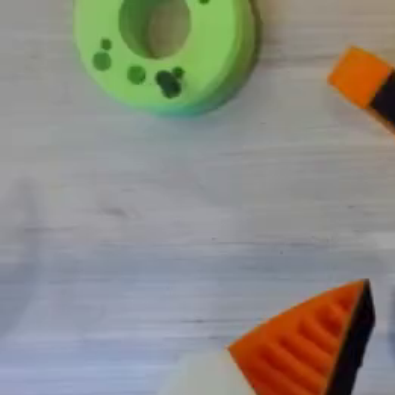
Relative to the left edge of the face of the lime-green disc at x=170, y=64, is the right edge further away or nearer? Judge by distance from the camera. Nearer
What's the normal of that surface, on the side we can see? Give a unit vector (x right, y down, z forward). [-0.51, -0.02, -0.86]
